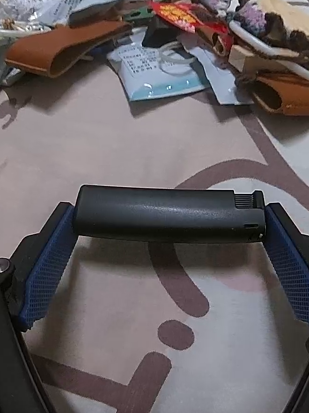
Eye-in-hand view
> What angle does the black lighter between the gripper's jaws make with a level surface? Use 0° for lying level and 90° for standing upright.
0 deg.
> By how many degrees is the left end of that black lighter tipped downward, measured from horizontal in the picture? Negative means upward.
-2
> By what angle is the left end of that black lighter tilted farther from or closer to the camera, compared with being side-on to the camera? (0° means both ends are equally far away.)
Farther by 4 deg.
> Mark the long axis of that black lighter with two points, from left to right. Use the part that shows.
[73, 210] and [266, 217]
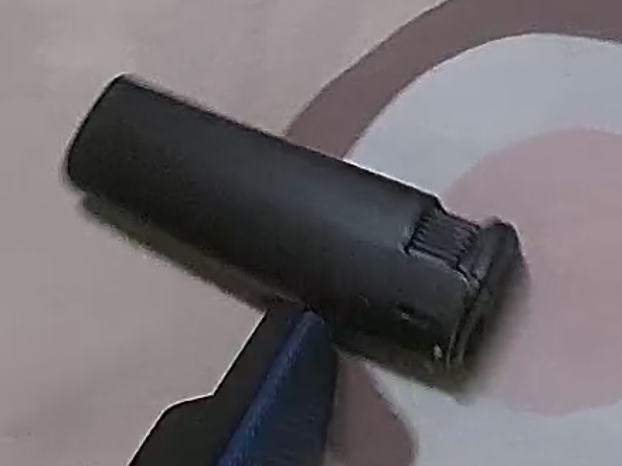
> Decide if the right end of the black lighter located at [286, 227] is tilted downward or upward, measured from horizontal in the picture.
Down.
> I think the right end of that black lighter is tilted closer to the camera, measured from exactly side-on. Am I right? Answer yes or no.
Yes.
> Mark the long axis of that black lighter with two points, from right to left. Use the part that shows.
[500, 322] and [78, 122]
